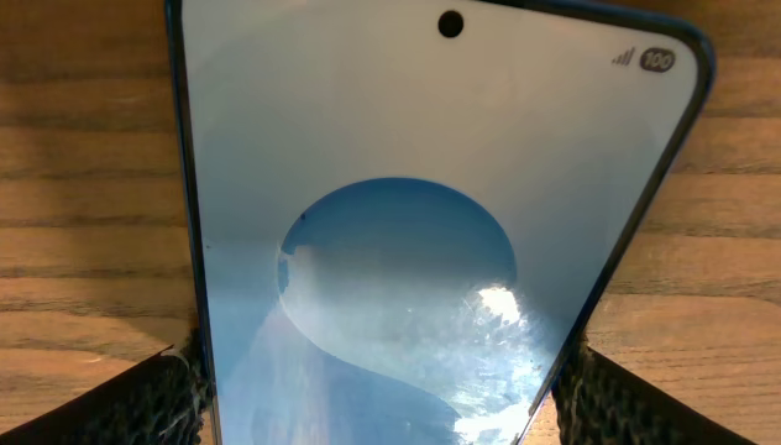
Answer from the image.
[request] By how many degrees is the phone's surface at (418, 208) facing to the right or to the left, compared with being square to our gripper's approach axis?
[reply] 0°
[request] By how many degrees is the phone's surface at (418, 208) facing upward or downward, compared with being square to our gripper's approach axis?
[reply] 6° down
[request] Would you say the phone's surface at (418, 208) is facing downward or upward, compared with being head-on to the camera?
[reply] Down
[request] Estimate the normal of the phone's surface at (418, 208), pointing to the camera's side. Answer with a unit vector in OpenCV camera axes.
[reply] [-0.01, 0.53, -0.85]
